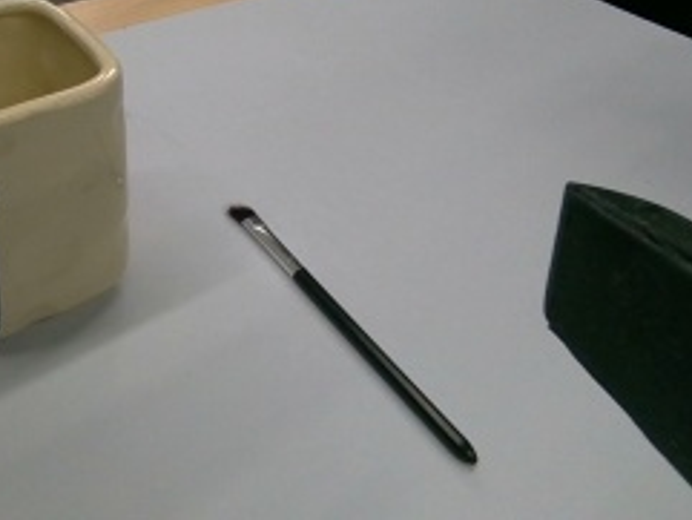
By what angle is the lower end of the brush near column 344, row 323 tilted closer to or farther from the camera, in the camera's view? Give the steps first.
Ends: lower column 475, row 463; upper column 233, row 203
Axis, upper to lower (right, down, forward): x=0.64, y=0.64, z=-0.43
Result: closer to the camera by 23°
